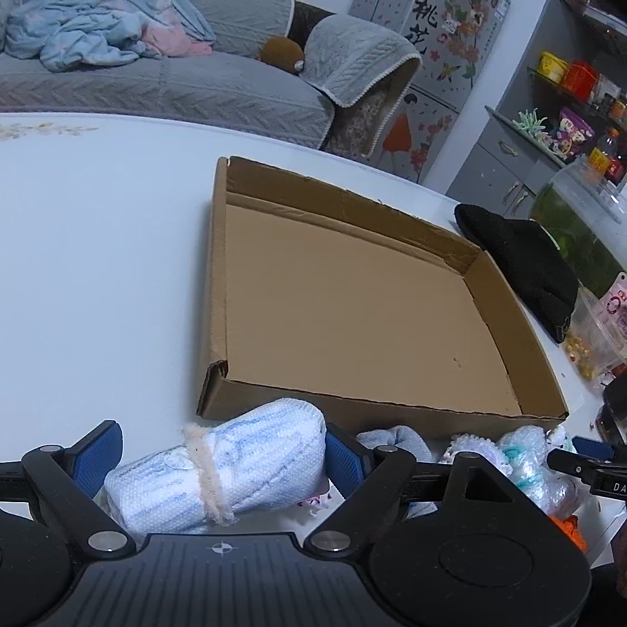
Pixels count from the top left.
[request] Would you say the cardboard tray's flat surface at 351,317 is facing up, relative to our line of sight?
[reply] yes
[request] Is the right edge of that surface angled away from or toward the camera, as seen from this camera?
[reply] away from the camera
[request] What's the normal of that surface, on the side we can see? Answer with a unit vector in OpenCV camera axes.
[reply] x=0.40, y=-0.64, z=-0.66
